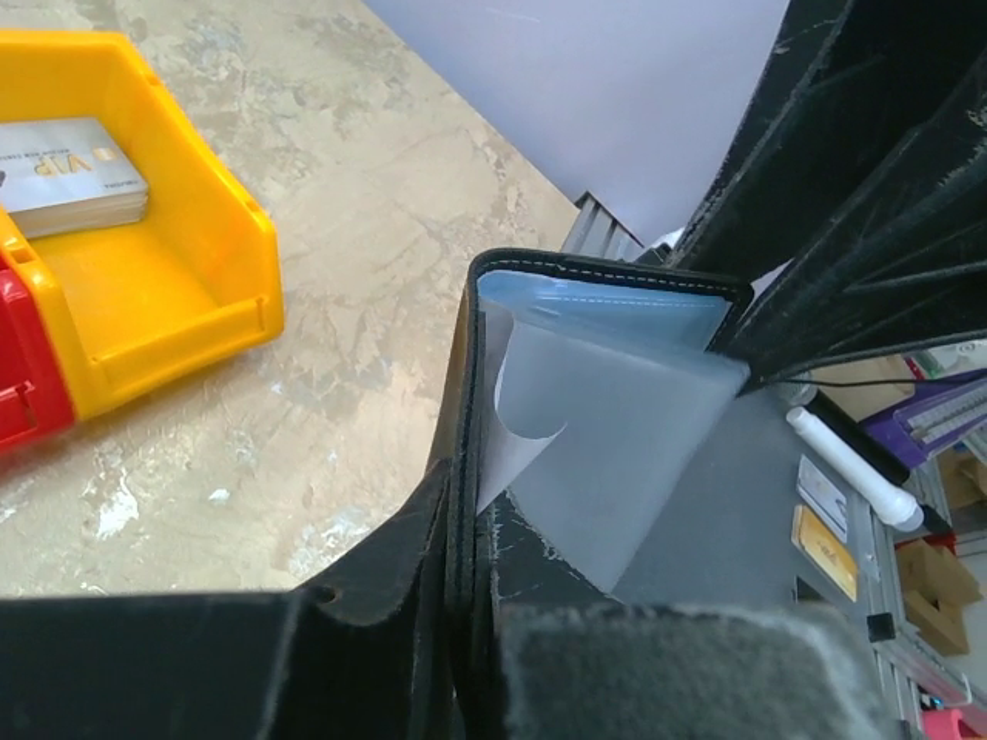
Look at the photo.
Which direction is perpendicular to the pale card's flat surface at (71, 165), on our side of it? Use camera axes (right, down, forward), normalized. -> x=0.59, y=-0.45, z=-0.66
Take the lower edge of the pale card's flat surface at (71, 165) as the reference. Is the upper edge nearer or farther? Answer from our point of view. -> Farther.
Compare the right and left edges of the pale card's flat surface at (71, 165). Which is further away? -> Right.
